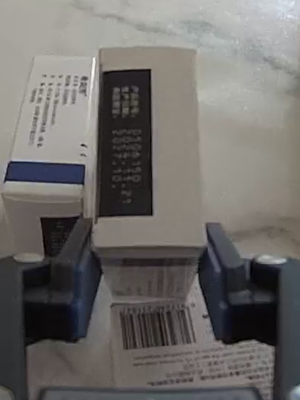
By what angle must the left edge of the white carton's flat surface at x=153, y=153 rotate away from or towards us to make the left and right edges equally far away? Turn it towards us by 3 degrees.
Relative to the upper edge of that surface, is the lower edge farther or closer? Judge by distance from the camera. Closer.
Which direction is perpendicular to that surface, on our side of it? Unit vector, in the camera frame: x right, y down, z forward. x=-0.06, y=-0.25, z=-0.97
